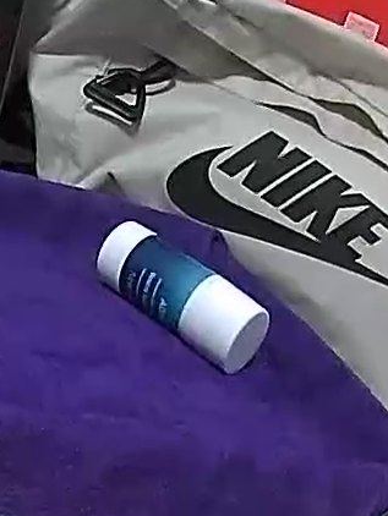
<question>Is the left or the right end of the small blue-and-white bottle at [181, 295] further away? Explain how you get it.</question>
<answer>Ends: right [257, 353]; left [102, 243]
Axis, left to right (right, down, forward): (0.78, 0.48, -0.40)
Result: left</answer>
